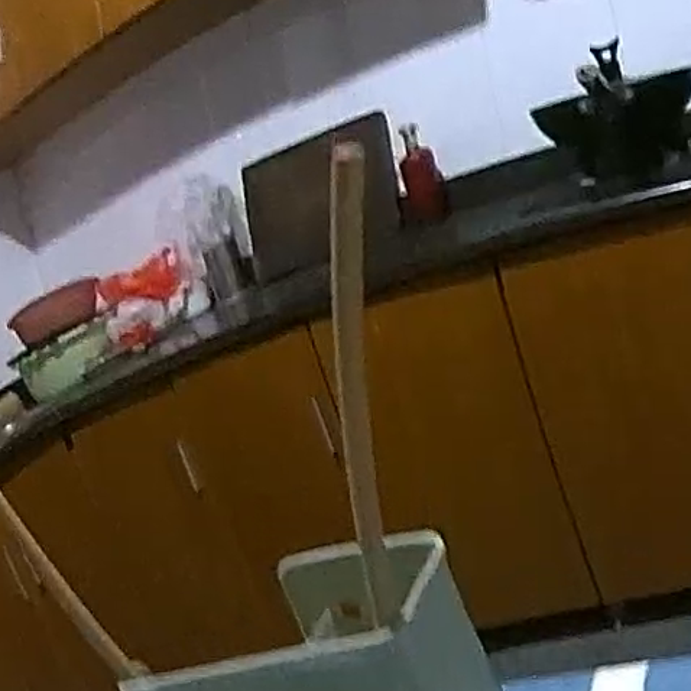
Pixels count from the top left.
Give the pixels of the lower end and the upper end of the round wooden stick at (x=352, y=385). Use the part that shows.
(x=384, y=628) and (x=347, y=140)
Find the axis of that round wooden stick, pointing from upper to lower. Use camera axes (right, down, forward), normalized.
[0.09, 0.90, 0.42]
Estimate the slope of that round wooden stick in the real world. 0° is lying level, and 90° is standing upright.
68 degrees.
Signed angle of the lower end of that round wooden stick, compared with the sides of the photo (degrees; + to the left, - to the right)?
-4
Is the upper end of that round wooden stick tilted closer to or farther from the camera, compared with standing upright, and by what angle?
18 degrees closer to the camera.
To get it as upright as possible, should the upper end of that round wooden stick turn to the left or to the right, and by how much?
Turn it 14 degrees to the left.
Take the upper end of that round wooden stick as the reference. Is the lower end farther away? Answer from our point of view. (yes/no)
Yes.
